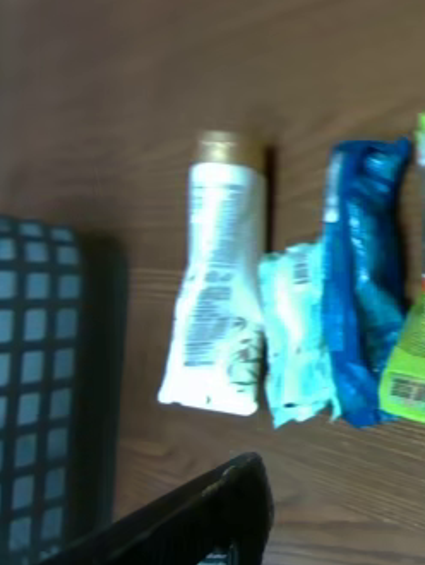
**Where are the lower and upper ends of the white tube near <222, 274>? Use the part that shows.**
<213, 416> and <231, 133>

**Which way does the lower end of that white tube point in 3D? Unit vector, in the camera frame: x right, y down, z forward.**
(-0.06, 1.00, 0.04)

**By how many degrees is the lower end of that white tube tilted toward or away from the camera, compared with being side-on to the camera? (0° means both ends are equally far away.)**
away by 2 deg

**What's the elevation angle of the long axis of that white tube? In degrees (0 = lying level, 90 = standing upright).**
0 deg

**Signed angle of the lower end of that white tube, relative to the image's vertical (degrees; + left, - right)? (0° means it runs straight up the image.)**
4

